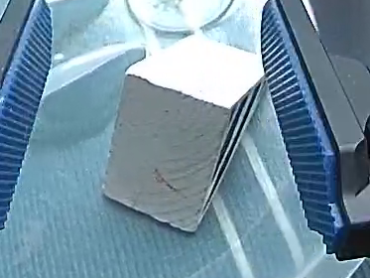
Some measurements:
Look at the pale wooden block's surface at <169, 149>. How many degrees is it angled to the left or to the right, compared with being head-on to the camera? 24 deg left
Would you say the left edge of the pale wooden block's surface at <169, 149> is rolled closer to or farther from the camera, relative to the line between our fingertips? Farther
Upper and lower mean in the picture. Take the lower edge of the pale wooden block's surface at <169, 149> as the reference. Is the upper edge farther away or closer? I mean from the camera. Closer
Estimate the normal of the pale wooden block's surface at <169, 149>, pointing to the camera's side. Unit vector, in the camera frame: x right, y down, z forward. [-0.35, 0.35, -0.87]
